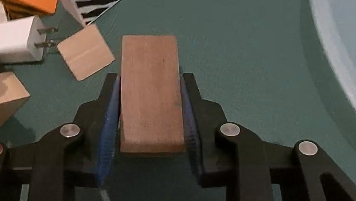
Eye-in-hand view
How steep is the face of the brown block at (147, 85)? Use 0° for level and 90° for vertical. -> 6 degrees
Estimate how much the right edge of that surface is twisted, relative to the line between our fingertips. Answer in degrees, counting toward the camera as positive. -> 1
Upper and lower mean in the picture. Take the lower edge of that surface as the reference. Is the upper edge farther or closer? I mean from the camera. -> farther
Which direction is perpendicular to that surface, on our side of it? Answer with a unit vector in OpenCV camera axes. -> x=0.07, y=-0.31, z=-0.95
